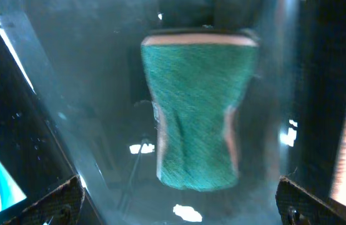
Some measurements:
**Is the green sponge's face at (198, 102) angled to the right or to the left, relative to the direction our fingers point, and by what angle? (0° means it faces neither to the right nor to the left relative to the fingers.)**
left by 3°

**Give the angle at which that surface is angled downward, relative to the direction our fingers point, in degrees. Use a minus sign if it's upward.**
2

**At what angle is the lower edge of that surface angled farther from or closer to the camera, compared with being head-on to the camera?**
farther by 24°

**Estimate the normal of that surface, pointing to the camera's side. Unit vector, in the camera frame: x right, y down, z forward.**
(-0.09, 0.44, -0.89)

